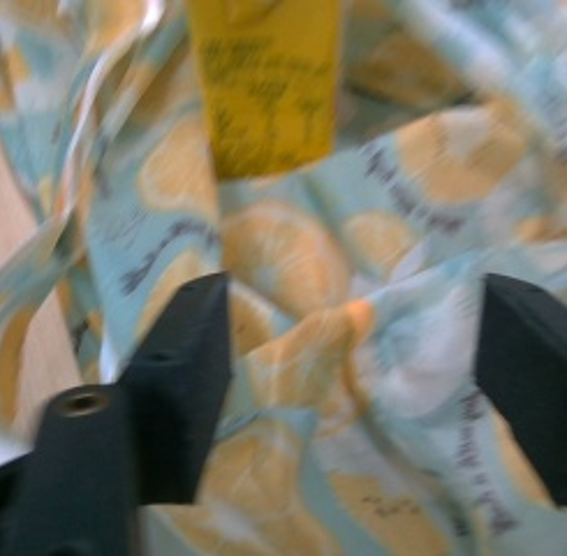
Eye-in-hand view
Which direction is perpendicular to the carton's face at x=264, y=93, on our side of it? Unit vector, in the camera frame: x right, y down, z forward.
x=0.01, y=0.81, z=-0.58
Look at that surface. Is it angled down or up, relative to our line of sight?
down
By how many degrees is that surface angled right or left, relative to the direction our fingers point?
3 degrees right
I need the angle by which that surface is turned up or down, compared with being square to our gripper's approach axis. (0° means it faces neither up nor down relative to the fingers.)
37 degrees down
